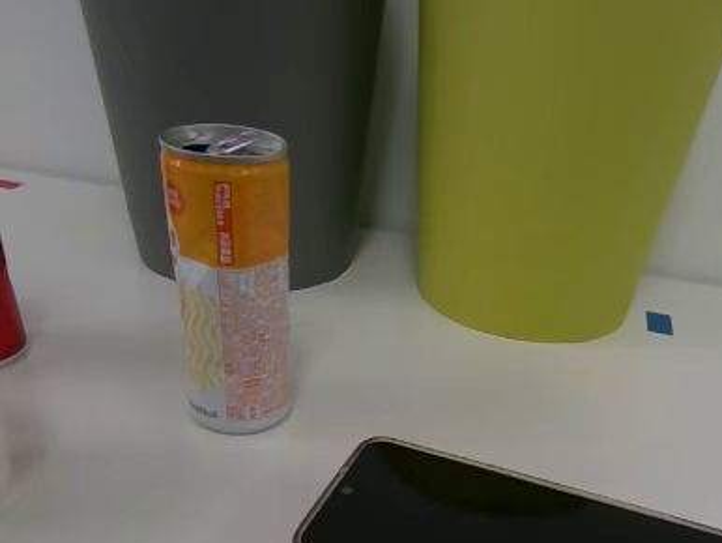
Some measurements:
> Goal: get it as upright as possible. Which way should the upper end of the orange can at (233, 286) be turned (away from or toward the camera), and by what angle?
0°
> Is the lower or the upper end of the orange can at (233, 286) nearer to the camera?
upper
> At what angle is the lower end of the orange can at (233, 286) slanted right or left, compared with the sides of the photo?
5° right
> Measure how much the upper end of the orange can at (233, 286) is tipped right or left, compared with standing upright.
2° left
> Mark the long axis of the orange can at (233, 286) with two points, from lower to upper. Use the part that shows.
(247, 432) and (218, 124)
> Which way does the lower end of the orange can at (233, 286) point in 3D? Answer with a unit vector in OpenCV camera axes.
x=-0.03, y=0.93, z=0.37
